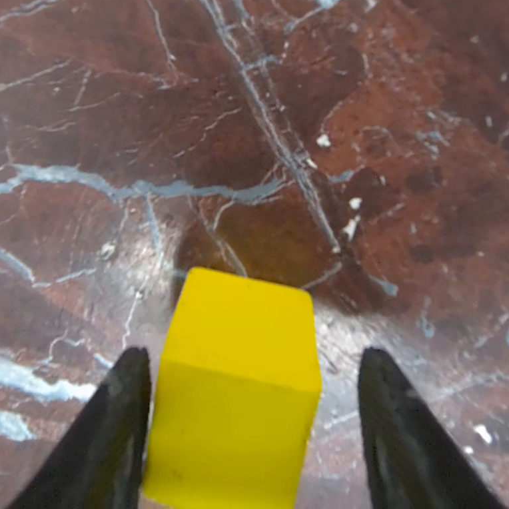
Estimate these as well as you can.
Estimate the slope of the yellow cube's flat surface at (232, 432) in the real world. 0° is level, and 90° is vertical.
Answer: 3 degrees
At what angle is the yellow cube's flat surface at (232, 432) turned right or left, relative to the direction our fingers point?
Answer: 5 degrees left
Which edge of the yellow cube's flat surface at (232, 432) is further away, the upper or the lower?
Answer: the lower edge
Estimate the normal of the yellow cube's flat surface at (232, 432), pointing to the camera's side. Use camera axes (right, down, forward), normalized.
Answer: (-0.07, 0.41, -0.91)
